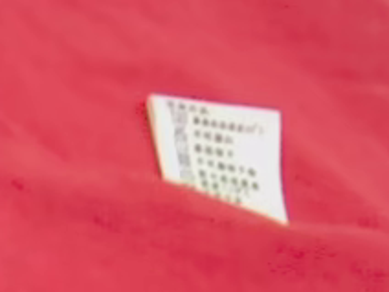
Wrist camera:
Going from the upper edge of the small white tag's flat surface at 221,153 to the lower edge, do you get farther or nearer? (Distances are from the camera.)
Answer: nearer
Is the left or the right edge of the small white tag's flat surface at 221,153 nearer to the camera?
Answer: left
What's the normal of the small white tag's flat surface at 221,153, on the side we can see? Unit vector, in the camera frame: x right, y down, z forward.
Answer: x=0.51, y=-0.68, z=-0.52
